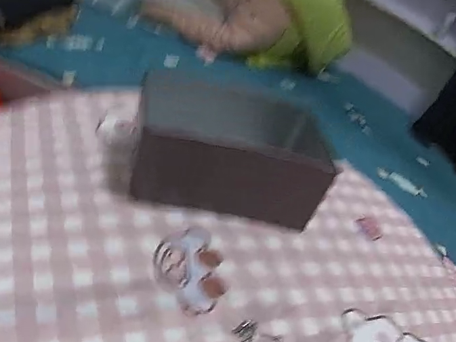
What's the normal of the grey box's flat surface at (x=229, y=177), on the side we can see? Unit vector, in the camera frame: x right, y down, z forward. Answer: x=0.11, y=0.62, z=-0.78
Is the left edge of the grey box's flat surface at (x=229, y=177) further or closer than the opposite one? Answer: closer
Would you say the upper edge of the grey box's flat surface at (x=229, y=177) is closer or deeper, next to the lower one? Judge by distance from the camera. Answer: closer
